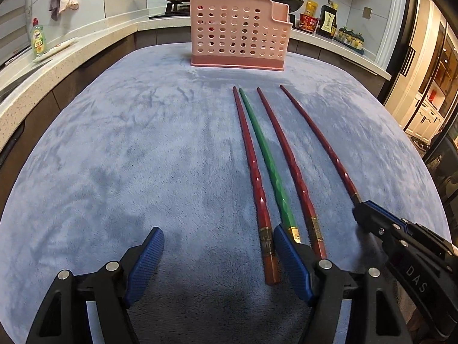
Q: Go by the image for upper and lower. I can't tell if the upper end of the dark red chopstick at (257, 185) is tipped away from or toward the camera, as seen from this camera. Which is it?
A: away
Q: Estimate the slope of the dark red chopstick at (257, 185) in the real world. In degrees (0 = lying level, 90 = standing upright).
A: 0°
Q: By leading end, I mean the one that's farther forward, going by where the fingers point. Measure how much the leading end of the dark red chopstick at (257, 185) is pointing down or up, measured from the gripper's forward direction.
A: 39° up
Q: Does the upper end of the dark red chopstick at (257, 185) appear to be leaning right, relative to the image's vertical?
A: no
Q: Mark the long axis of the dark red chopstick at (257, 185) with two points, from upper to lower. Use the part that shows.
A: (234, 86) and (272, 284)
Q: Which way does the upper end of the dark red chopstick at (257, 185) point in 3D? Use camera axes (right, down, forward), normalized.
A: x=-0.08, y=-0.79, z=0.61
